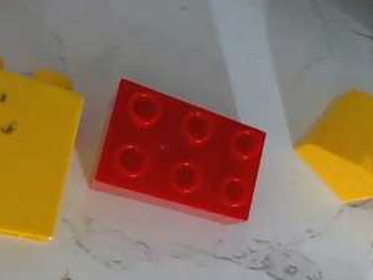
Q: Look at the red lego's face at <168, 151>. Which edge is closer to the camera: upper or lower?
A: Lower
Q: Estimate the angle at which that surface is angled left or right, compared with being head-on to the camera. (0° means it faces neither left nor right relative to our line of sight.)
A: 13 degrees right
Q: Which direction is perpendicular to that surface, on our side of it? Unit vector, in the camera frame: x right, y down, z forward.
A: (0.26, -0.19, -0.94)
